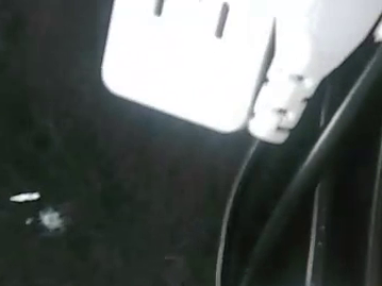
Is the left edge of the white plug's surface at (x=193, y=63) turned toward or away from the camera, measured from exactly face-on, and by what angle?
away from the camera by 17 degrees

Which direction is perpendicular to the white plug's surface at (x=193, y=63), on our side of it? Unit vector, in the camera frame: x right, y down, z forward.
(-0.29, 0.20, -0.93)

